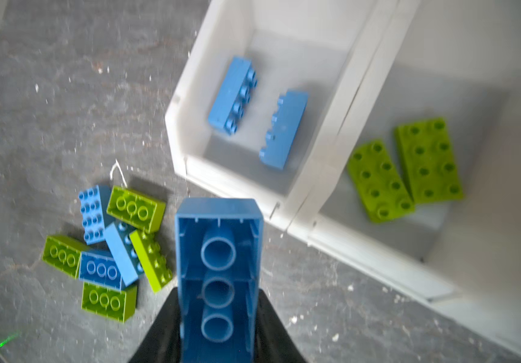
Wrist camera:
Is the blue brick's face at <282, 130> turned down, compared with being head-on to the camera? No
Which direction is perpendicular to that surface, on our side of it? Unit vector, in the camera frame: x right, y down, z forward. (-0.08, -0.07, -0.99)
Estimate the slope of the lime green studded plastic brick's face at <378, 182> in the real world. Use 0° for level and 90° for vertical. 2 deg
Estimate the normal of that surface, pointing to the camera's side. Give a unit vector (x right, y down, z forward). (-0.10, -0.02, -0.99)
